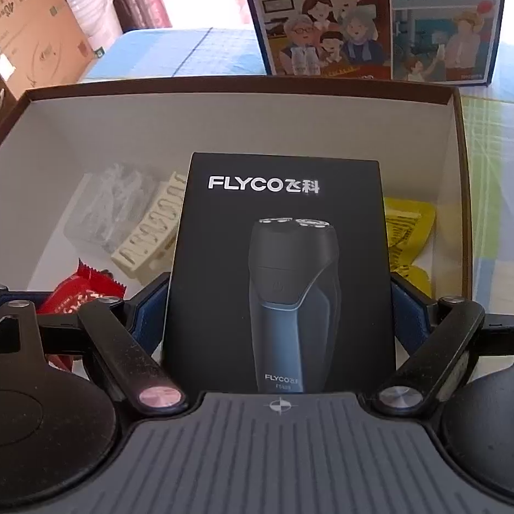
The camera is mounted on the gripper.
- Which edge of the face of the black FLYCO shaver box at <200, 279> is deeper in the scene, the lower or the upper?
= upper
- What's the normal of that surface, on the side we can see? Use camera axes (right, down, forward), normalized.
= [-0.06, -0.38, -0.92]
